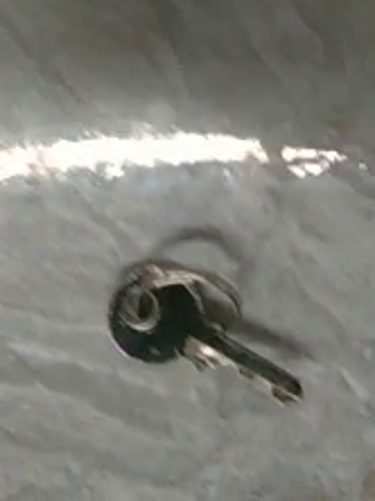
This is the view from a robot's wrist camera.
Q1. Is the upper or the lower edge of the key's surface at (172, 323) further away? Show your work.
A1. Normal (right, down, forward): (-0.04, 0.41, -0.91)
Result: the lower edge

